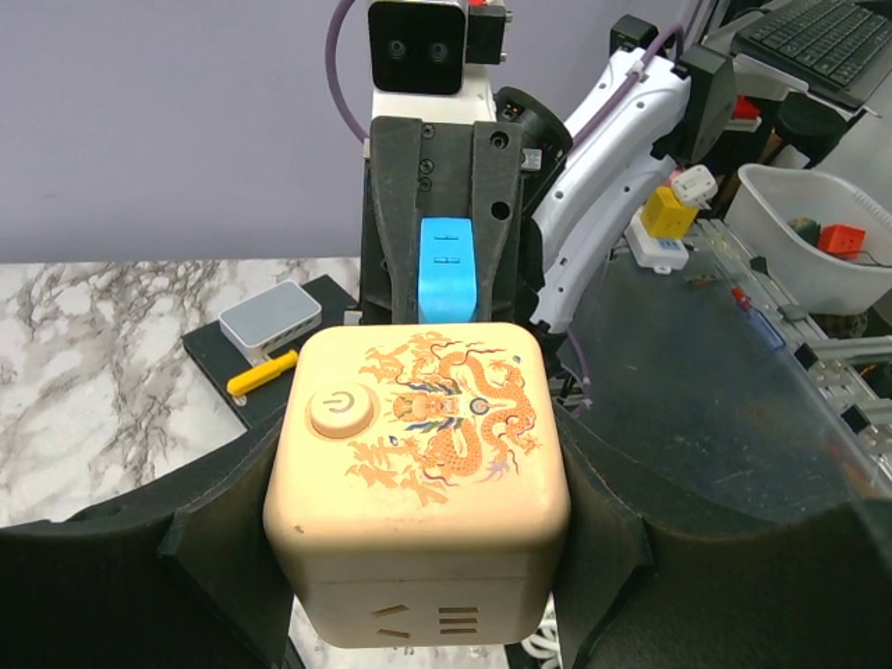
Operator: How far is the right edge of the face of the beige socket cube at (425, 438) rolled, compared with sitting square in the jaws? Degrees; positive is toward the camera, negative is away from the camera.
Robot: 0
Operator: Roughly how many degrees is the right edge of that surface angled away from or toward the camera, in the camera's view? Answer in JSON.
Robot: {"direction": "toward", "degrees": 3}
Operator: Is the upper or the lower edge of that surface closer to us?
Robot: lower
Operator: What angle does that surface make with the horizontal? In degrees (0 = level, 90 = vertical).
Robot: 10°
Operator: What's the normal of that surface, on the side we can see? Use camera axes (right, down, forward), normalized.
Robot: x=-0.01, y=-0.72, z=-0.69
